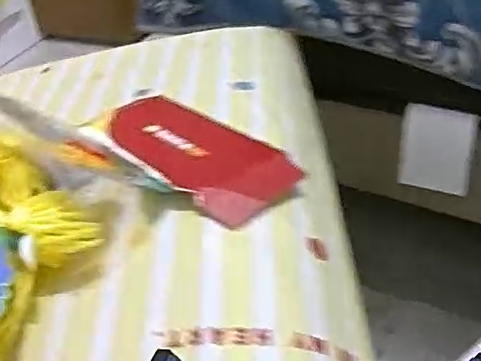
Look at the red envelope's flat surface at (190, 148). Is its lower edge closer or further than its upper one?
Closer.
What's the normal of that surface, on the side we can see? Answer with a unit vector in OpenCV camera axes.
[0.00, -0.82, -0.58]
